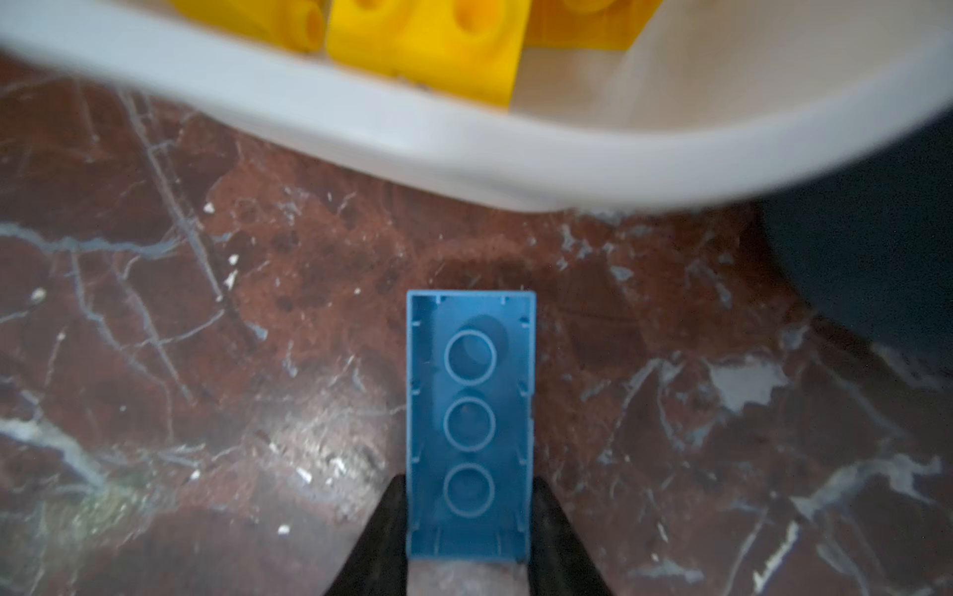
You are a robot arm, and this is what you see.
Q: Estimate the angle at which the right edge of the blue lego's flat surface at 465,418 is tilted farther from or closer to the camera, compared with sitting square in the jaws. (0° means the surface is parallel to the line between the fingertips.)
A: closer to the camera by 6°
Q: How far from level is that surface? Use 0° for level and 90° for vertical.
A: 4°
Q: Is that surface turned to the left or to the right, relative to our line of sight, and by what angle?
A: to the left by 5°
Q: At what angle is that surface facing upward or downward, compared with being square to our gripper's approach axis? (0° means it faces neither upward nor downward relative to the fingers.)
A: upward by 25°
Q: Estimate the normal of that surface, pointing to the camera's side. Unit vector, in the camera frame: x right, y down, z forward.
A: x=-0.05, y=0.03, z=-1.00
